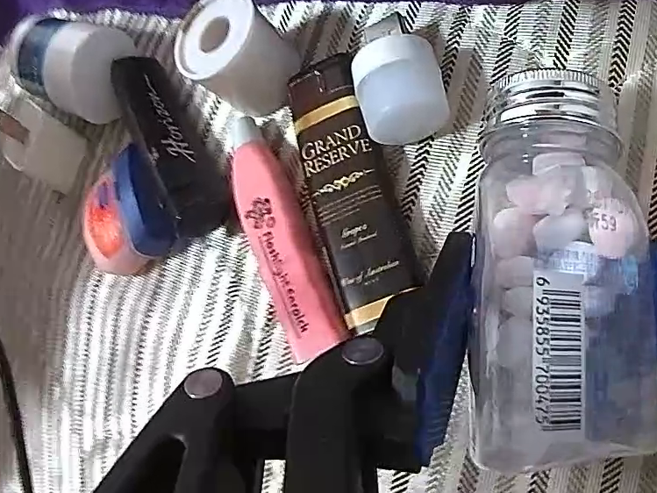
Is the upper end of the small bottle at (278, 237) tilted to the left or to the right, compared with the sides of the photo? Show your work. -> Ends: upper (238, 116); lower (328, 353)
Result: Left.
